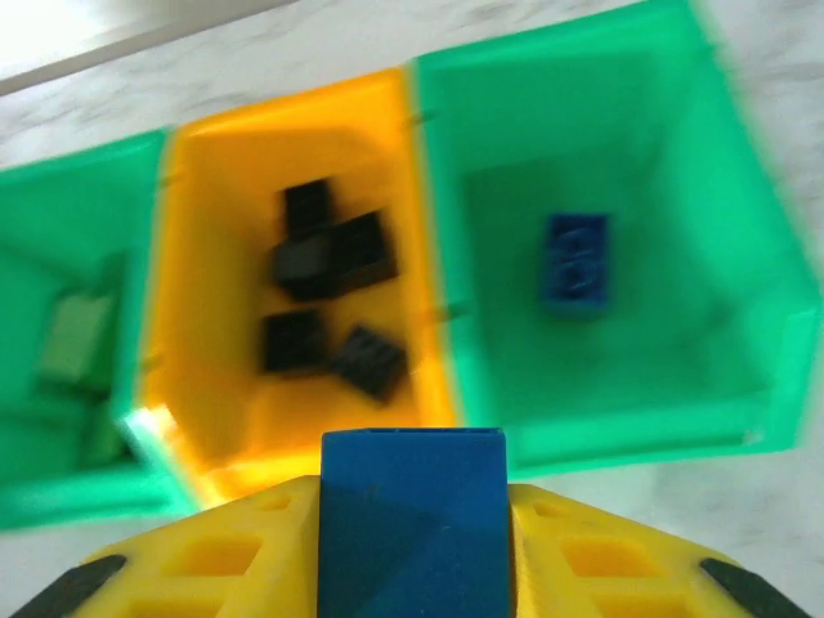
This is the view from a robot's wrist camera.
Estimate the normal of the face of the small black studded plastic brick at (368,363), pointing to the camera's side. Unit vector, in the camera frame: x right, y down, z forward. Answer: x=-0.26, y=-0.24, z=-0.93
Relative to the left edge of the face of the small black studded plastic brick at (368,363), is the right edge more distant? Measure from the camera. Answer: no
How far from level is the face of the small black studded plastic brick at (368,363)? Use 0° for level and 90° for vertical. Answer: 8°
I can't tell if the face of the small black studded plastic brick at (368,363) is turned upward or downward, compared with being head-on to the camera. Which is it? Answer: up
